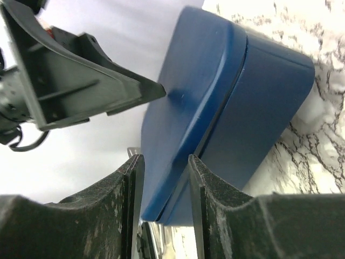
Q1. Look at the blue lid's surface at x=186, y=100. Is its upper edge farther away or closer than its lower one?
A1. Farther away

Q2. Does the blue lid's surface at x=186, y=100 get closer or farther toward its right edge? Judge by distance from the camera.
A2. Closer

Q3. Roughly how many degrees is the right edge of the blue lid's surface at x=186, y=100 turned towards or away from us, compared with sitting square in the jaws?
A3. Towards us by 65°

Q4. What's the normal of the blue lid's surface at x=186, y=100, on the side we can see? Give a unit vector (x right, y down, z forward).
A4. x=-0.92, y=-0.25, z=-0.31

